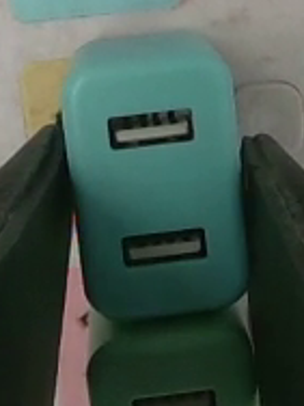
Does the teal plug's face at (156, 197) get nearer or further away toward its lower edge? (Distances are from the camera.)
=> further away
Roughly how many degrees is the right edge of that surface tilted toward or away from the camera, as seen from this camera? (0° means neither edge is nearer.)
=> 4 degrees away
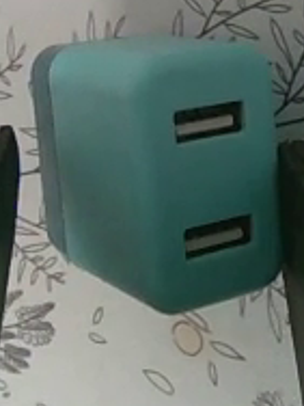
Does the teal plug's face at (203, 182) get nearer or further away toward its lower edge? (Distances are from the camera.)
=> further away
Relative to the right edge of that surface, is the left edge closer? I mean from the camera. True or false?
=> true
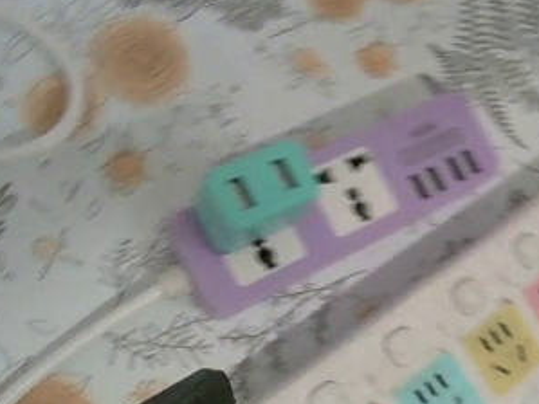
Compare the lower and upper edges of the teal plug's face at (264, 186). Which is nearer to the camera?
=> lower
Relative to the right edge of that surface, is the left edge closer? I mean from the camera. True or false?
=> true
